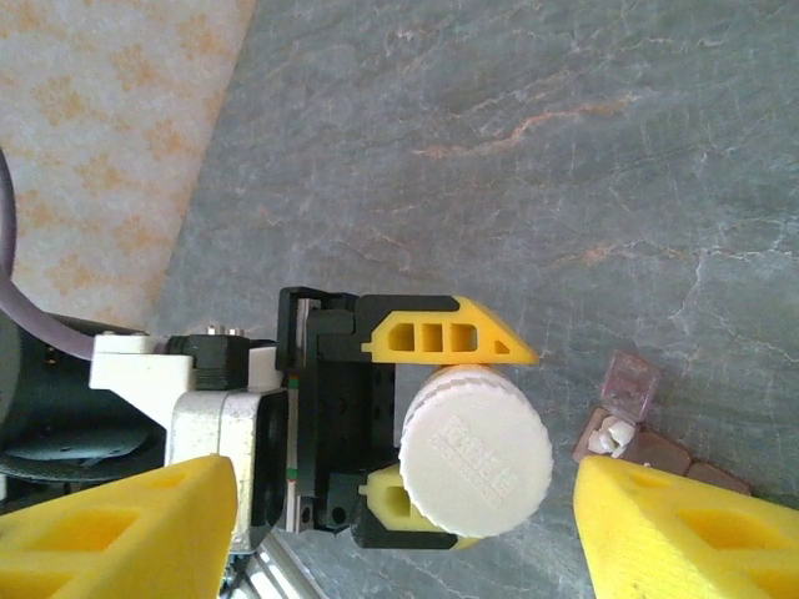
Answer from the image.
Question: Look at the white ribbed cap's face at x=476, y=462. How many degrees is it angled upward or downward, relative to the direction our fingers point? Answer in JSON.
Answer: {"direction": "up", "degrees": 30}

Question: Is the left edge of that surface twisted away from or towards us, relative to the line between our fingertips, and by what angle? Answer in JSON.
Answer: {"direction": "away", "degrees": 5}

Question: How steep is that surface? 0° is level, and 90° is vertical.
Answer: 33°

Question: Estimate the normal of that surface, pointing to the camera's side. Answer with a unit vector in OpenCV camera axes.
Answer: [-0.10, -0.06, -0.99]

